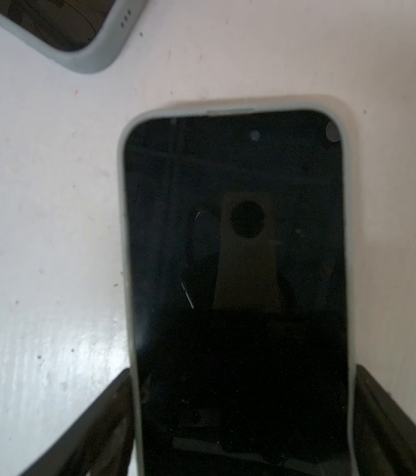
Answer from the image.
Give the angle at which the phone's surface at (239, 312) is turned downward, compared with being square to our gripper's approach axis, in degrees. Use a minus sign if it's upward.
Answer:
-25
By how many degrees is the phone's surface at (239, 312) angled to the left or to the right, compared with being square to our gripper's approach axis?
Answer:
Left by 1°.
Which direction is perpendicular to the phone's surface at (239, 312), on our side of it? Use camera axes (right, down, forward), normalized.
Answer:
[-0.12, 0.05, -0.99]
